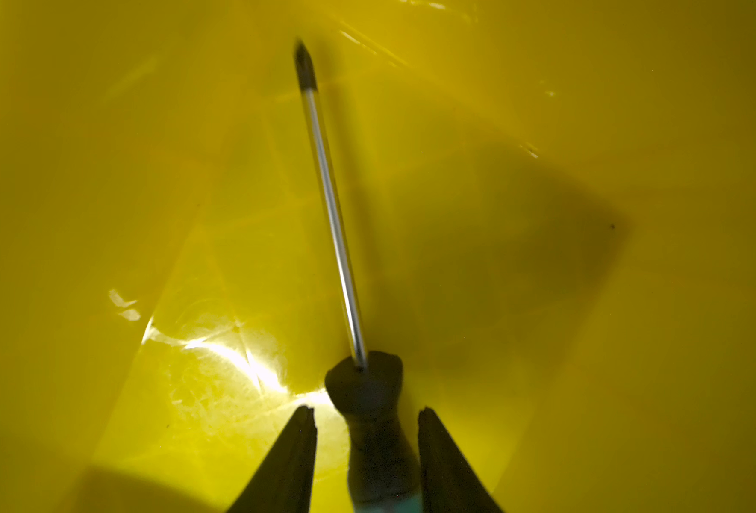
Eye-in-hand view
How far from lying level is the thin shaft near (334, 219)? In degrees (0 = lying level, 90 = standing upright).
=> 3 deg
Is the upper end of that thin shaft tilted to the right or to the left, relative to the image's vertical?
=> to the left
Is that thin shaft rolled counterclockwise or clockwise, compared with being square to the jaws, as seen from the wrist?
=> counterclockwise
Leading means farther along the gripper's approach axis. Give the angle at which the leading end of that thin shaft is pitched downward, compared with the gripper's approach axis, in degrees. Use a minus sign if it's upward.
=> -73
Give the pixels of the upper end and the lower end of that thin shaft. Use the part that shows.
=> (299, 43) and (364, 371)
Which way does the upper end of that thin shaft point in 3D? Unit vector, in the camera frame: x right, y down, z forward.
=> (-0.18, -0.97, -0.16)
